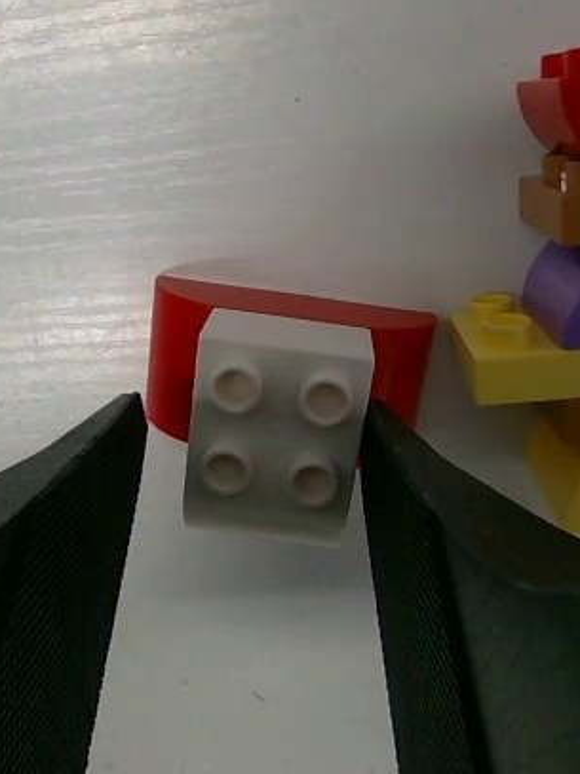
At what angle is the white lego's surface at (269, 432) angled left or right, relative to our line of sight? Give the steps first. Normal (right, down, forward): x=-0.05, y=0.34, z=-0.94
Result: left by 5 degrees
